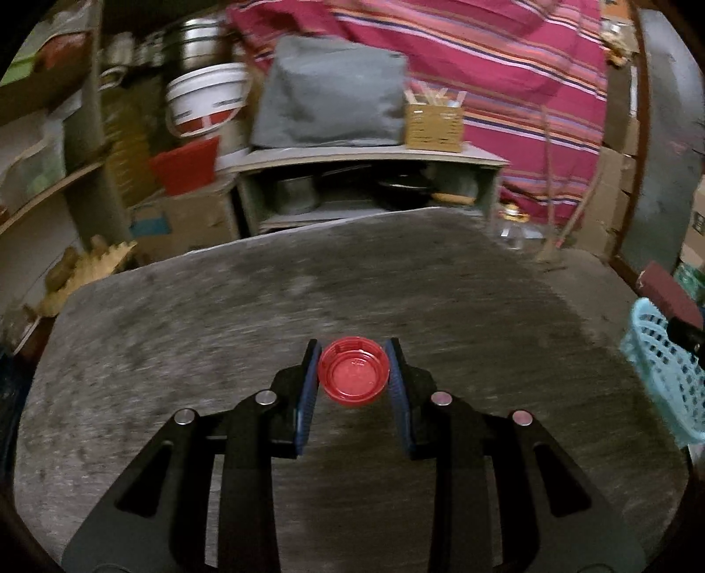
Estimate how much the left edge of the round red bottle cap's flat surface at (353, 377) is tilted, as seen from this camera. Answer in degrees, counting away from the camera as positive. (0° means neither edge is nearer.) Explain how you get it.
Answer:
Normal (right, down, forward): [-0.03, -0.59, -0.81]
Result: 2
